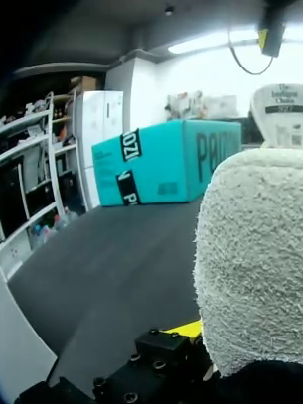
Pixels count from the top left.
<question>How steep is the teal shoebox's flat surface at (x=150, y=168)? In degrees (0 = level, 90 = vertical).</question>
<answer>89°</answer>
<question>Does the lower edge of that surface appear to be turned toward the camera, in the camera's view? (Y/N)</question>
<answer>N</answer>
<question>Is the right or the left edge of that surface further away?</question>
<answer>the left edge</answer>
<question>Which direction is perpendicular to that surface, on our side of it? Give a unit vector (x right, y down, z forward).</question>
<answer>x=-0.57, y=0.35, z=-0.75</answer>
